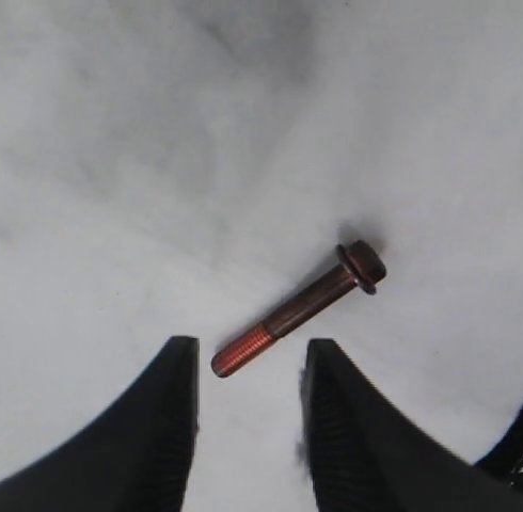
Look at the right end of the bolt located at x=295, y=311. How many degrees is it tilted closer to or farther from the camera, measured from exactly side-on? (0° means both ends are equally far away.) 18 degrees closer to the camera
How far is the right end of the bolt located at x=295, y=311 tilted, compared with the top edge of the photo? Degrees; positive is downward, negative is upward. -35
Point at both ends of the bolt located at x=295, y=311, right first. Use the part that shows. x=377, y=253 and x=212, y=370
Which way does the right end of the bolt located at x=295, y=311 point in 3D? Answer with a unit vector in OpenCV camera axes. (0.76, -0.58, -0.28)
